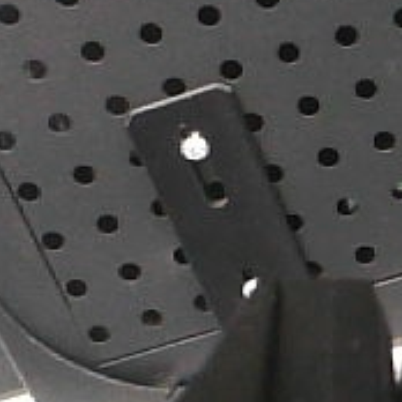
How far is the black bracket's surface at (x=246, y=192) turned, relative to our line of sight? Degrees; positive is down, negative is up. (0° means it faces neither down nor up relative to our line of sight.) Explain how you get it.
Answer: Normal (right, down, forward): (-0.14, 0.46, -0.88)
Result: 27
